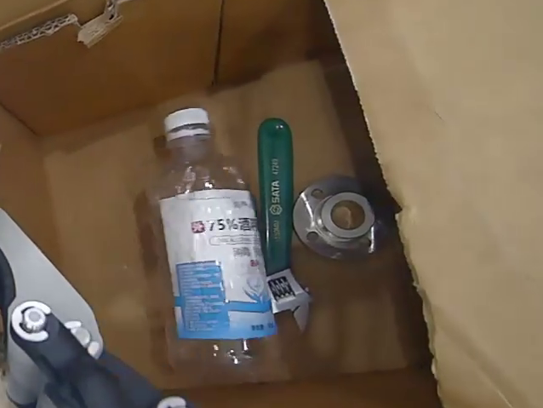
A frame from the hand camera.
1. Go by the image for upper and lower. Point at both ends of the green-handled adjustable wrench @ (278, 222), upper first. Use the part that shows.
(268, 118) and (285, 329)
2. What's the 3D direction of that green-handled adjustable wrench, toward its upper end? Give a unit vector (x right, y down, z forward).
[-0.08, -0.99, 0.08]
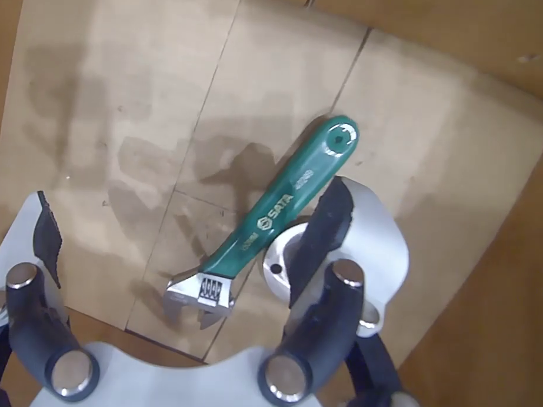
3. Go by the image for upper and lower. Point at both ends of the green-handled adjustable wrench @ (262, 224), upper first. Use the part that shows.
(349, 118) and (176, 325)
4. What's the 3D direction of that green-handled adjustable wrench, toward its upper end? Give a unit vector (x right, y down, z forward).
[0.61, -0.76, -0.23]
